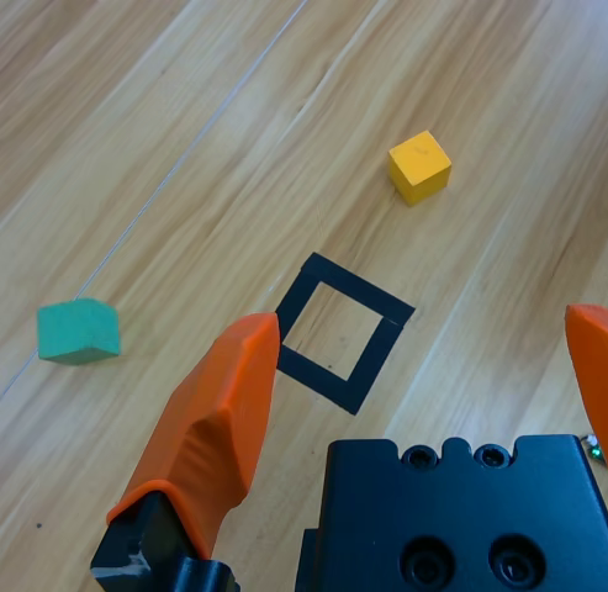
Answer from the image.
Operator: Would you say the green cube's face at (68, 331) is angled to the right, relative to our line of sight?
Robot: no
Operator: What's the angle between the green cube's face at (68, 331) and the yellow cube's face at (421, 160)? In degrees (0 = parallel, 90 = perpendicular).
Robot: 1 degree
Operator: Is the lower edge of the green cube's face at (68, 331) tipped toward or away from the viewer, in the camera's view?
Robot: toward the viewer
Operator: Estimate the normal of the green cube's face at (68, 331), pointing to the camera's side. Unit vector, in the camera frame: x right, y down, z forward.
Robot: (-0.16, -0.26, -0.95)
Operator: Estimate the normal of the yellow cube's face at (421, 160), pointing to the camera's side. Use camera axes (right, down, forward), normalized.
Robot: (-0.16, -0.27, -0.95)
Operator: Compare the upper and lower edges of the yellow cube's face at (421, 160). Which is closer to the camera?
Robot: the lower edge
